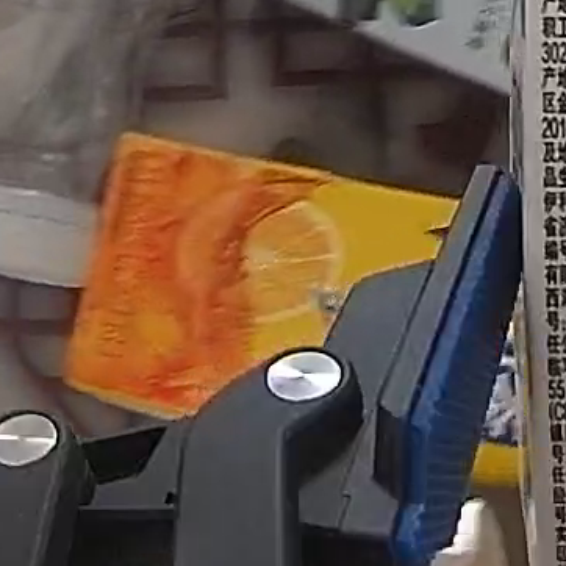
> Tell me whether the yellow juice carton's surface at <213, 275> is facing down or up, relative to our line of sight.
up
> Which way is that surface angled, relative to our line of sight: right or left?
left
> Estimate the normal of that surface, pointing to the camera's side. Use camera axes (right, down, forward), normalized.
[-0.10, -0.17, -0.98]
